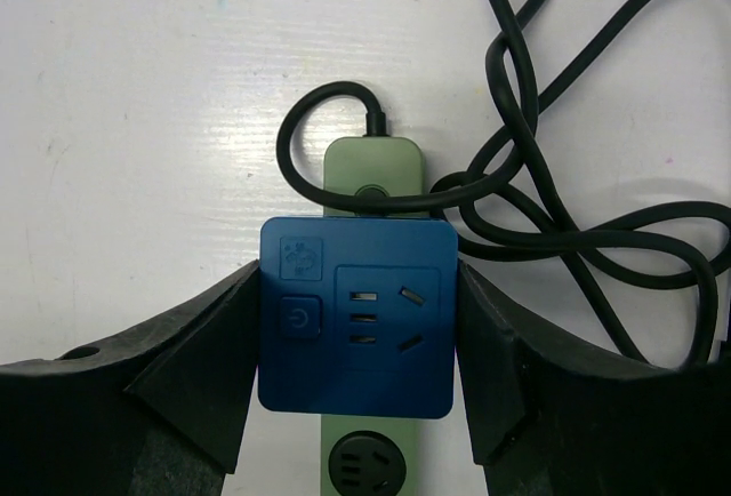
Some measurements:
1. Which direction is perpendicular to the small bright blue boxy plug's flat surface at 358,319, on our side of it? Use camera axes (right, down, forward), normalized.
[-0.06, 0.06, -1.00]
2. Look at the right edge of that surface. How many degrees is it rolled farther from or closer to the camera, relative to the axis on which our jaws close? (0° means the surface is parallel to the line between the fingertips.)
2° closer
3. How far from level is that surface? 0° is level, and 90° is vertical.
5°
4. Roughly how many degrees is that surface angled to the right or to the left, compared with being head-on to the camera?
5° left
